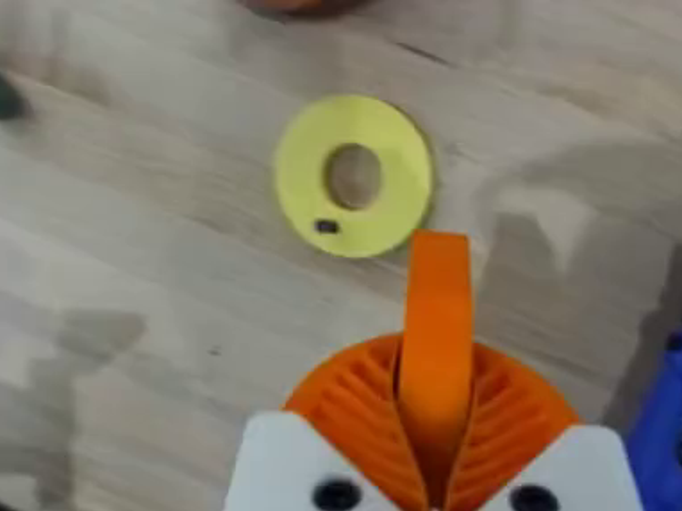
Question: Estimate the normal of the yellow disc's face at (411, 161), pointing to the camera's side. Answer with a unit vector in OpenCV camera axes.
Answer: x=-0.26, y=0.13, z=-0.96

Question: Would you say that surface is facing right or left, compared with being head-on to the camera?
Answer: Left

